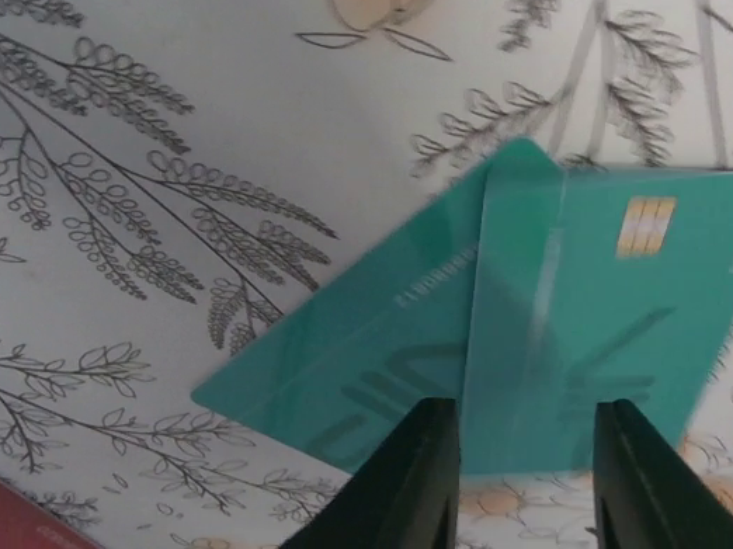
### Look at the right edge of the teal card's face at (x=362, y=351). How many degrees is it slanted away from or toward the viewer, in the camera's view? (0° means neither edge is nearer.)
toward by 6 deg

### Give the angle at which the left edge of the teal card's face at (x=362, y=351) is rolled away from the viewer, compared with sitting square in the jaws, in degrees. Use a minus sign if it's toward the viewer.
-7

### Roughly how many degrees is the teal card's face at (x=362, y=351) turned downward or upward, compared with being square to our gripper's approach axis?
down by 12 deg

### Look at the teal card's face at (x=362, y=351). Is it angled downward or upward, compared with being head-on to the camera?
down

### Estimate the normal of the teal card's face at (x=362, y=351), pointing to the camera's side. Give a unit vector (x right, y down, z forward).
(-0.08, 0.67, -0.74)

